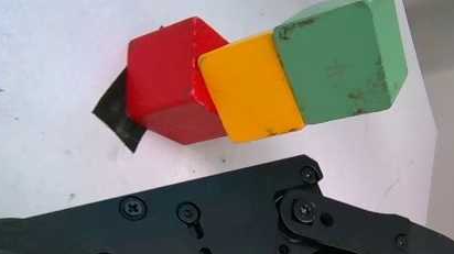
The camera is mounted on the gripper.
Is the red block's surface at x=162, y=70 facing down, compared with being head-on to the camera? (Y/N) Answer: N
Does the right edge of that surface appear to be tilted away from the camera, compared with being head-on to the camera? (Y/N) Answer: N
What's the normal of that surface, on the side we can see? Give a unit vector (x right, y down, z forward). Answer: (-0.63, -0.31, -0.71)
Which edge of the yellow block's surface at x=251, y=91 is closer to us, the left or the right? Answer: right
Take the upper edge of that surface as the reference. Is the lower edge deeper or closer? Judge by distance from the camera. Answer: deeper
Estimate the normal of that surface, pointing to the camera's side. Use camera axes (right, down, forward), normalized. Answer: (-0.47, 0.37, -0.80)
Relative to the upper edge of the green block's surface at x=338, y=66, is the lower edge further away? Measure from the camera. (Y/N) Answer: Y
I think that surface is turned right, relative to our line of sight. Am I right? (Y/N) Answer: N
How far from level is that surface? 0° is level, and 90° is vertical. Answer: 86°
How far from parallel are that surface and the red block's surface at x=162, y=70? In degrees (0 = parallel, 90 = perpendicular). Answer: 47°
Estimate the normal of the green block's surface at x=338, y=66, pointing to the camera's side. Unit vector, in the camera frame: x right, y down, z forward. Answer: (-0.39, 0.45, -0.81)
